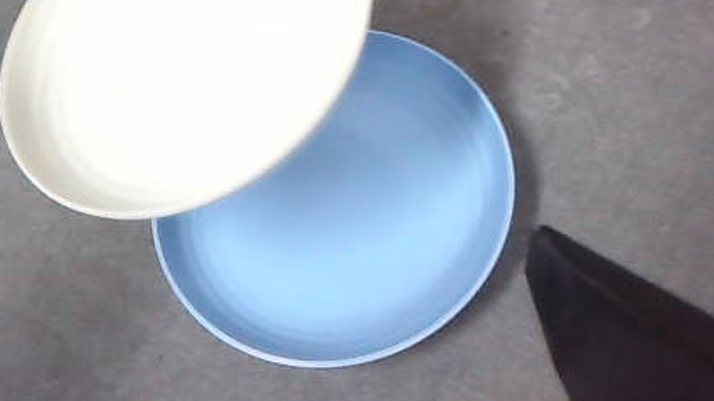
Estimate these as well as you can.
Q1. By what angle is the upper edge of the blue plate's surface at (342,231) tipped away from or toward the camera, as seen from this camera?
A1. 21 deg away from the camera.

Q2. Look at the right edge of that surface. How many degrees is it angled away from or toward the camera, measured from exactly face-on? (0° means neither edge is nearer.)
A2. 7 deg toward the camera.

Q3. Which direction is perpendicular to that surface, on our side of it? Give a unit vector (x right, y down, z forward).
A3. [-0.10, -0.39, -0.92]

